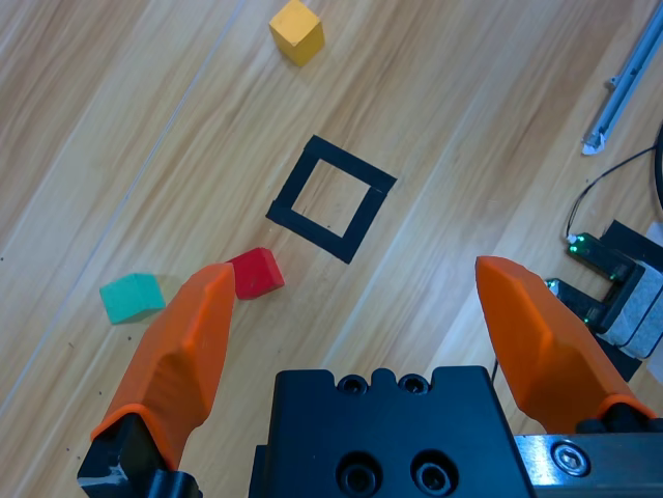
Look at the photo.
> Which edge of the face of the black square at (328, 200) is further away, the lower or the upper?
upper
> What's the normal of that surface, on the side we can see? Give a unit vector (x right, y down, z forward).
[-0.12, -0.10, -0.99]
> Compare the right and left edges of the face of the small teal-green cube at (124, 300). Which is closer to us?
right
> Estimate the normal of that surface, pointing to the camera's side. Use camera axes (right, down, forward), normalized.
[-0.11, -0.11, -0.99]
